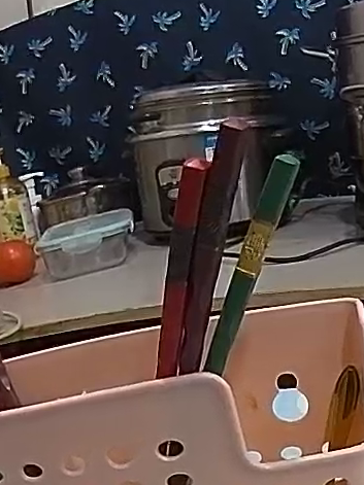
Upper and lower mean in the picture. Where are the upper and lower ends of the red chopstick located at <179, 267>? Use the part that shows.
<195, 158> and <166, 378>
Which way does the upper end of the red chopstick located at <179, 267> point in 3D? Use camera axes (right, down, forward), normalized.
[0.10, -0.86, -0.50]
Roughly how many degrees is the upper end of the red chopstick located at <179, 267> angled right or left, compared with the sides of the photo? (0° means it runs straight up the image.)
7 degrees right
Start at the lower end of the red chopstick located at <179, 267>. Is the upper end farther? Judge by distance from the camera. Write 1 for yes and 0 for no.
0
